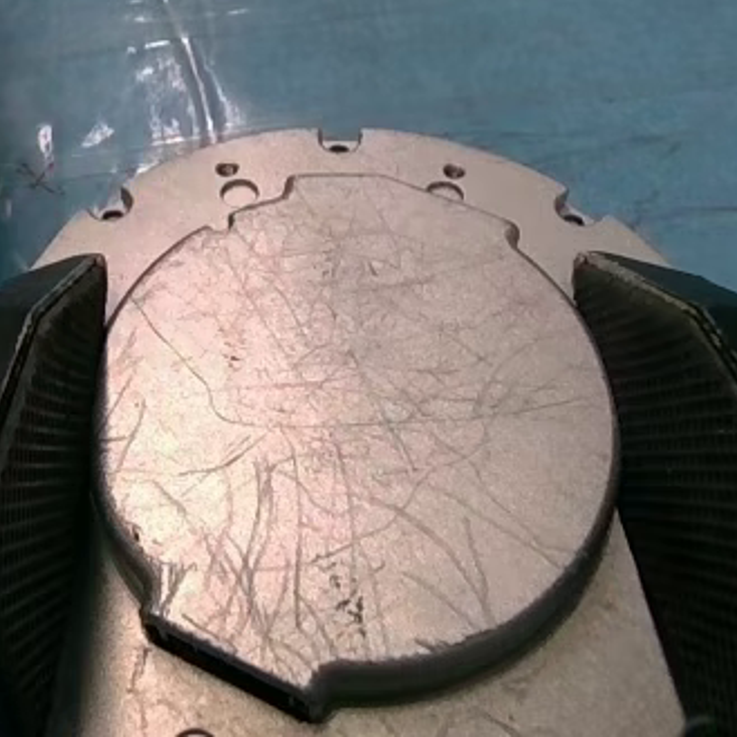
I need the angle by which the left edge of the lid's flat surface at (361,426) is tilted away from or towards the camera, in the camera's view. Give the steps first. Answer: Normal (right, down, forward): x=0.08, y=-0.57, z=-0.82
Result: 5 degrees towards.
